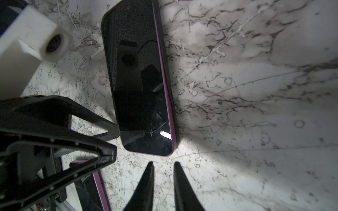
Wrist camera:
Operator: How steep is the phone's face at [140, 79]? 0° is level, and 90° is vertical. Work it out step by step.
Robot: Normal (right, down, forward): [-0.41, 0.17, -0.90]
Up: [-0.39, 0.17, -0.90]
Result: 1°
